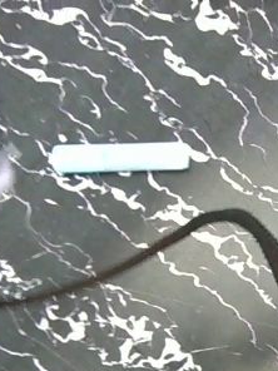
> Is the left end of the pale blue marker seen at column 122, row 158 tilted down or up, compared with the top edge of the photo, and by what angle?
1 deg down
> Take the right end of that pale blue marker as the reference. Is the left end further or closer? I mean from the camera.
further
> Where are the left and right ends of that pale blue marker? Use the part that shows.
column 49, row 160 and column 190, row 156
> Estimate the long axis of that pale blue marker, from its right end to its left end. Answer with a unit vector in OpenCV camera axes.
(-0.95, 0.05, 0.29)
